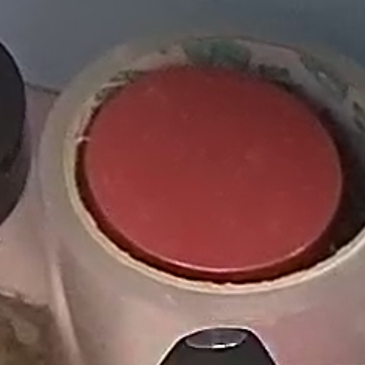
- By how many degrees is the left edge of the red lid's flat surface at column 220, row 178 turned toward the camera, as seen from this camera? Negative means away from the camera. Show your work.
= Normal (right, down, forward): (0.00, -0.74, -0.68)
Result: 2
